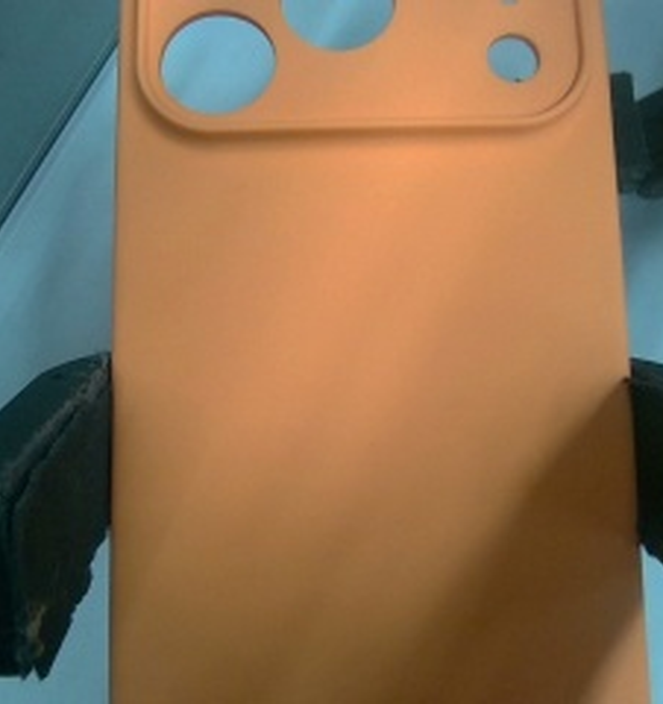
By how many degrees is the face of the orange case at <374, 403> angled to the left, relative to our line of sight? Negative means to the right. -6
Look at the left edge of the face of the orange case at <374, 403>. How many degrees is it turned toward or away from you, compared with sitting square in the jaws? 0°
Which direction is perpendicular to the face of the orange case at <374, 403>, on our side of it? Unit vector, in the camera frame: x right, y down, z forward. x=0.03, y=-0.05, z=-1.00
